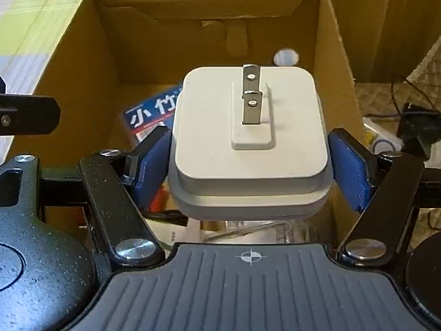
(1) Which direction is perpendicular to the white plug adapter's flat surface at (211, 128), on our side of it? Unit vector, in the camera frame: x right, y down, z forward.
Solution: [-0.03, -0.51, -0.86]
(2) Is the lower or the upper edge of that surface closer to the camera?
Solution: Lower
